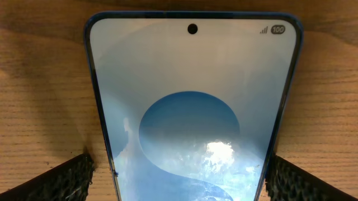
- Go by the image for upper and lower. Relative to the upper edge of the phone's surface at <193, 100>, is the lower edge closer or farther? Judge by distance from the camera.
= farther
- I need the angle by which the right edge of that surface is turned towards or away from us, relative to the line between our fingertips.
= 0°
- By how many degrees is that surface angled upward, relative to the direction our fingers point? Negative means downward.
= 2
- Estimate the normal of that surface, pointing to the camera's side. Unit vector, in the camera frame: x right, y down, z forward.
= [0.00, 0.41, -0.91]
